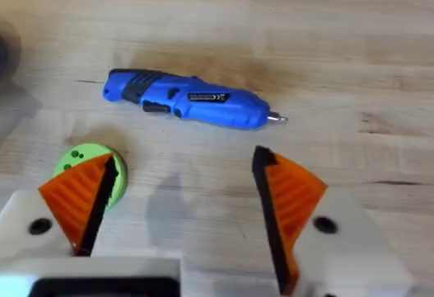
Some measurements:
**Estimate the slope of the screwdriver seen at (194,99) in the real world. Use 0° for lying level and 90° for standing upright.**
2°

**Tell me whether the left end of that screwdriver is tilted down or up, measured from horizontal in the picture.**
up

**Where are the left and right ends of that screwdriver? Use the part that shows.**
(104,79) and (286,120)

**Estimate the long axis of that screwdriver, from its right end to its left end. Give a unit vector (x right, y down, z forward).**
[-0.97, -0.25, 0.04]

